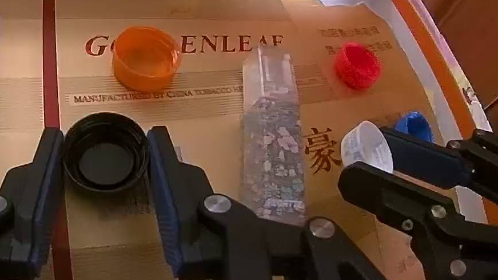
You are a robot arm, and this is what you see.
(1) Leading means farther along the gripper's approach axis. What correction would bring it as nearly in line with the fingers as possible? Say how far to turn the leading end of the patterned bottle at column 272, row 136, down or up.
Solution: Turn it 38 degrees down
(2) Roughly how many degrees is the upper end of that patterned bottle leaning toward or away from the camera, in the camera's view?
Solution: 25 degrees away
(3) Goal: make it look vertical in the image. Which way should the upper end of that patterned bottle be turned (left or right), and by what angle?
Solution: Turn it 2 degrees right
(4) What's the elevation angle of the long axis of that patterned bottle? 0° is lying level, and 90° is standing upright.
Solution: 3 degrees
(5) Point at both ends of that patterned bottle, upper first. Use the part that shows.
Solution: column 266, row 44 and column 271, row 227
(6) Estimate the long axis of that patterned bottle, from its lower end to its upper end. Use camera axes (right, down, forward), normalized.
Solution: [-0.02, -0.92, 0.39]
